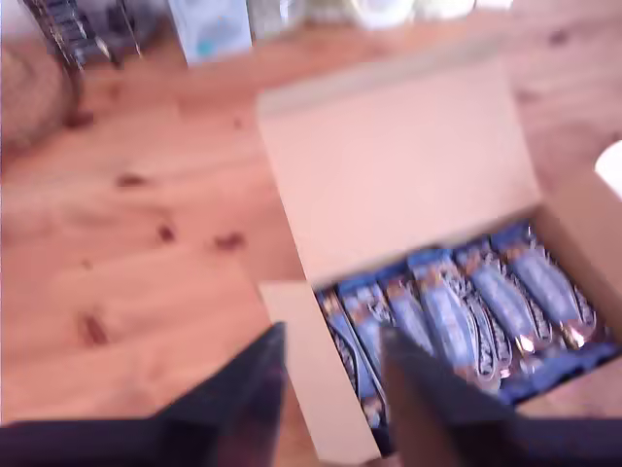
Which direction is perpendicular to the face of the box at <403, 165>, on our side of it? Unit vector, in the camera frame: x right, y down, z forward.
(0.14, -0.03, -0.99)
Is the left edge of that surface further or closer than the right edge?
closer
